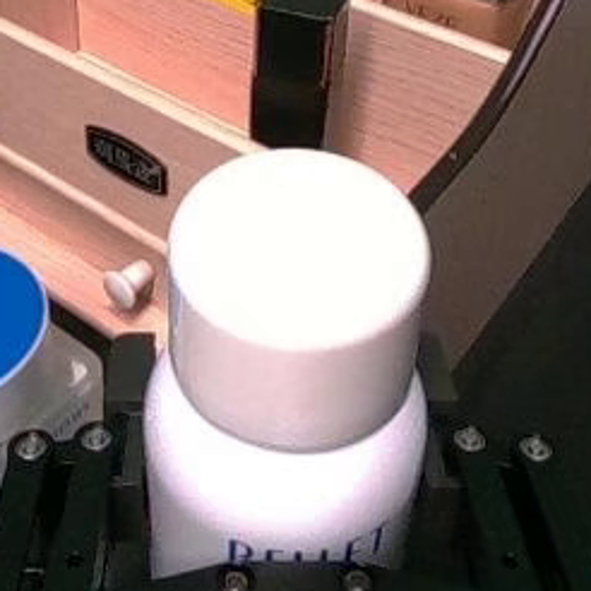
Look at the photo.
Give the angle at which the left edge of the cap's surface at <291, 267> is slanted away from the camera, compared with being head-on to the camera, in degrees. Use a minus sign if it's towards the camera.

-4

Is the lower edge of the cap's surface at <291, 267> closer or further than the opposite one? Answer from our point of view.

closer

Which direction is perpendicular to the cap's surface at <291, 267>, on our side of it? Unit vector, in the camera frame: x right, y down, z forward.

[0.05, -0.64, -0.77]

